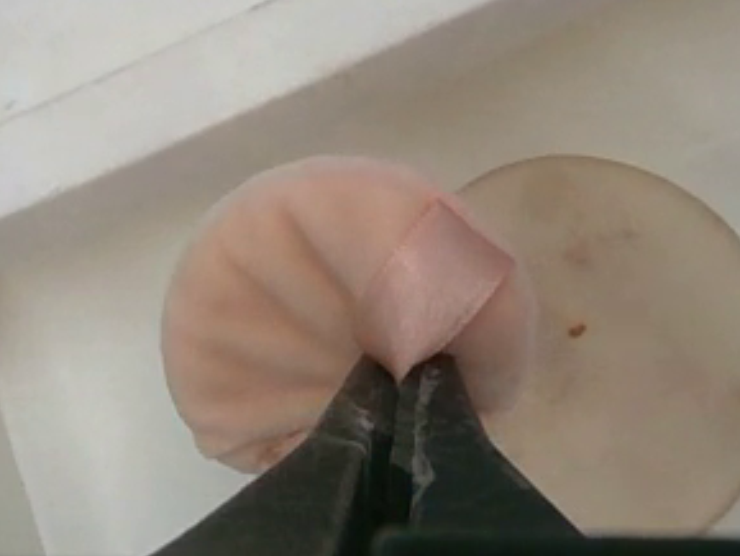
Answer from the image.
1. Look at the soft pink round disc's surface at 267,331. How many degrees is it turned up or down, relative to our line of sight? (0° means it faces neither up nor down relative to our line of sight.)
Down by 21°
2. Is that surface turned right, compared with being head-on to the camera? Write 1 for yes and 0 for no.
0
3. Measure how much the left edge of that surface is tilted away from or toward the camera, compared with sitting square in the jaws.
Away by 11°
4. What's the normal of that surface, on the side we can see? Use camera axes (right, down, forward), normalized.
[-0.25, 0.29, -0.92]
